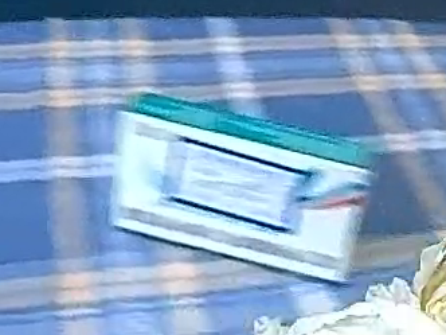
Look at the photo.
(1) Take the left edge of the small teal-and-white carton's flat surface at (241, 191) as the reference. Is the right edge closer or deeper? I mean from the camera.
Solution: Closer
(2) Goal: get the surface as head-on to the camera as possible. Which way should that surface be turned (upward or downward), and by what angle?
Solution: Turn it 30° upward
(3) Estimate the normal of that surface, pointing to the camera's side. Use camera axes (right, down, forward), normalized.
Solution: (-0.27, 0.46, -0.85)
